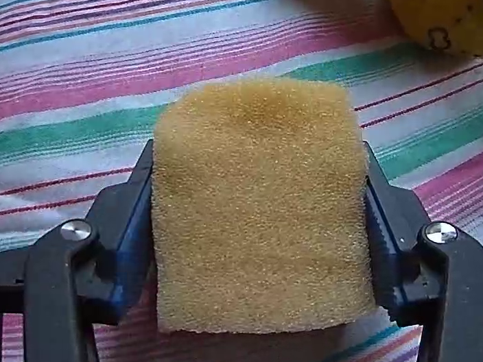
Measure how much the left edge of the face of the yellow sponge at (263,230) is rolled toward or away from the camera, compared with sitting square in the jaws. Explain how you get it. Normal (right, down, forward): [0.03, -0.28, -0.96]
Line between the fingertips: [1.00, 0.01, -0.02]
Result: 2 deg toward.
